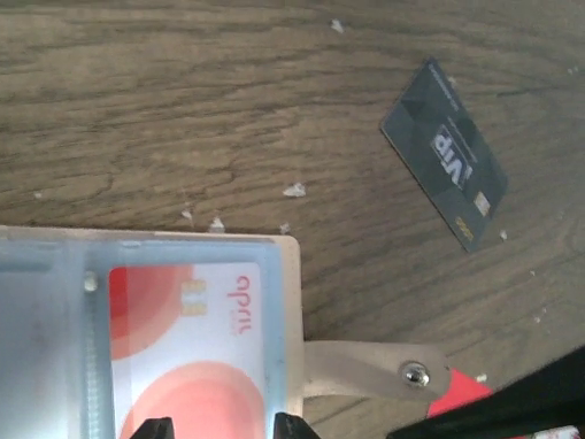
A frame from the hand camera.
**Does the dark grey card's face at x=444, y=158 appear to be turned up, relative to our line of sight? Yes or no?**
Yes

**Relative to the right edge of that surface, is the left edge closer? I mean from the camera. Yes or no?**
Yes

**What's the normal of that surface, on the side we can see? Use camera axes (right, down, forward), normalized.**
[0.60, -0.12, -0.79]

